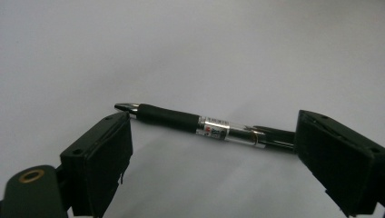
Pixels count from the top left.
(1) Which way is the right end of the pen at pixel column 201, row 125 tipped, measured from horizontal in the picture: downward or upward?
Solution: Downward
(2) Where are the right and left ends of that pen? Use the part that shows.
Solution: column 294, row 144 and column 114, row 107
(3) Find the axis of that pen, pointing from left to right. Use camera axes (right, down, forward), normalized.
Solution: x=0.98, y=0.20, z=-0.01
